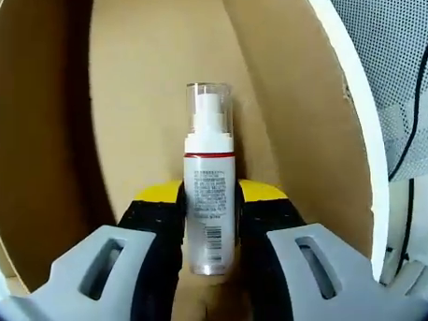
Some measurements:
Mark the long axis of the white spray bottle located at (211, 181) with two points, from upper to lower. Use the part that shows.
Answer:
(211, 83) and (212, 275)
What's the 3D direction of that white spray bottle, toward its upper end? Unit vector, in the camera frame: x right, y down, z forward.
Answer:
(-0.01, -1.00, 0.02)
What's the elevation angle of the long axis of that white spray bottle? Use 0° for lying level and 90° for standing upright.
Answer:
6°
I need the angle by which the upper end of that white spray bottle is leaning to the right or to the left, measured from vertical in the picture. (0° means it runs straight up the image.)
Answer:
0°
